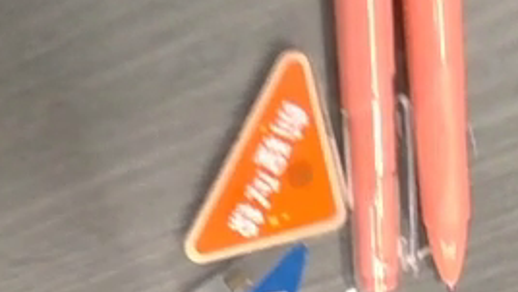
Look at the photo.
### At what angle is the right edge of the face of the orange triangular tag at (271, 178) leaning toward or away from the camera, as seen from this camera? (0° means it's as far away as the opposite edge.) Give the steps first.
Normal (right, down, forward): [-0.30, 0.03, -0.95]
Result: toward by 17°

